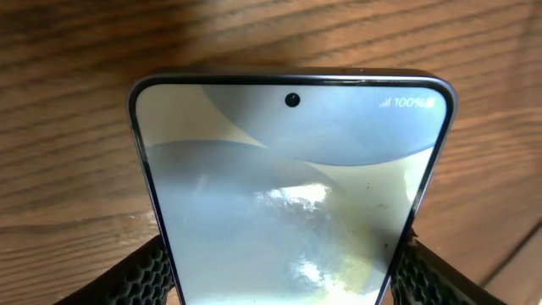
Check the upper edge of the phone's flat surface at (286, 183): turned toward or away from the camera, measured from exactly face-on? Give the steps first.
Normal (right, down, forward): (-0.01, 0.48, -0.88)
Result: toward
